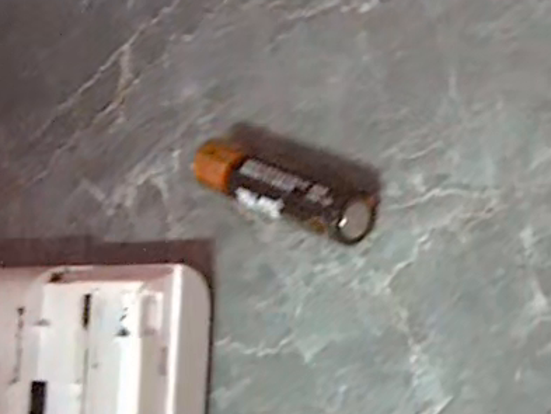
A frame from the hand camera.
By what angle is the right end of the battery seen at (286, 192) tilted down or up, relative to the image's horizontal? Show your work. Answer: Ends: right (373, 226); left (194, 157)
Result: 21° down
